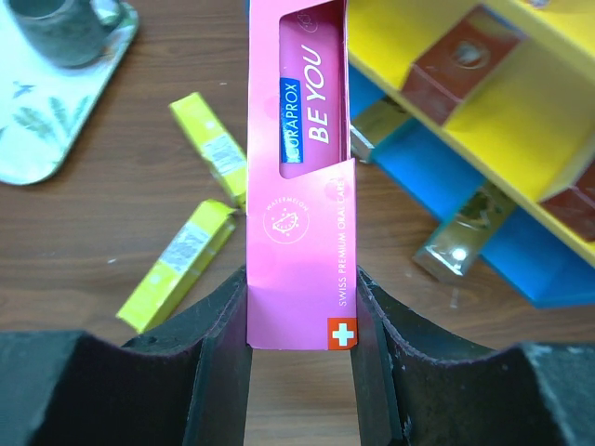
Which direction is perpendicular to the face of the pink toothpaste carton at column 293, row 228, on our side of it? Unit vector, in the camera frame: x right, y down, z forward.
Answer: [-0.04, -0.13, -0.99]
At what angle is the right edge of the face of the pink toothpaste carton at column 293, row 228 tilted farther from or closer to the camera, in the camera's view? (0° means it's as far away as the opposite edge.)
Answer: 3° closer
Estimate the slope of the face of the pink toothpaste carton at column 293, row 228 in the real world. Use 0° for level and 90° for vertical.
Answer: 10°
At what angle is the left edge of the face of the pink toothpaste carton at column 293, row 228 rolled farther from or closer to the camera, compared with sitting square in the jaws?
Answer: 1° farther
